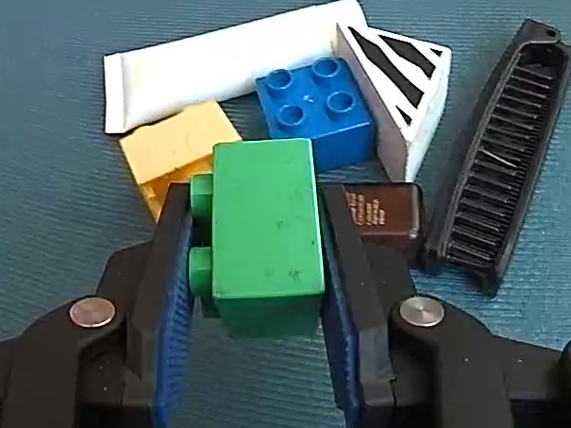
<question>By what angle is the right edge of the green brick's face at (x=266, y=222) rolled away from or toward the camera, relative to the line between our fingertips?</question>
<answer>Toward by 5 degrees</answer>
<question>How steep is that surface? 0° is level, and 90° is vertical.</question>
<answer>8 degrees</answer>
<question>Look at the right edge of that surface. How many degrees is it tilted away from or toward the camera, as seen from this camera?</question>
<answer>Toward by 3 degrees</answer>
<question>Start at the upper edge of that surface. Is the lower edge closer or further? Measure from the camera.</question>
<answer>Closer</answer>
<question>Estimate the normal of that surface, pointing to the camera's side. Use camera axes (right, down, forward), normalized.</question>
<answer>x=-0.03, y=-0.44, z=-0.90</answer>
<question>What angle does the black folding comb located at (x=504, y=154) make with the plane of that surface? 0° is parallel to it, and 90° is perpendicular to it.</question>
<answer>1 degree</answer>
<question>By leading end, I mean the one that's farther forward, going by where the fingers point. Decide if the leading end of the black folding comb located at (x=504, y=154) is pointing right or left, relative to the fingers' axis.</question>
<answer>Right</answer>
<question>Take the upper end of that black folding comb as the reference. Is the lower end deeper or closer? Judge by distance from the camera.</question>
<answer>Closer</answer>
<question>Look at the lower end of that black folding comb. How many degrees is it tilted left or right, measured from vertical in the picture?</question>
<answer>Left by 18 degrees</answer>
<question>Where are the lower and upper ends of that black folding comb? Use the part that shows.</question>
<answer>(x=457, y=282) and (x=542, y=22)</answer>
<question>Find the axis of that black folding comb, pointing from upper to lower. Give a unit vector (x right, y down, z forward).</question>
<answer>x=-0.48, y=0.79, z=-0.39</answer>
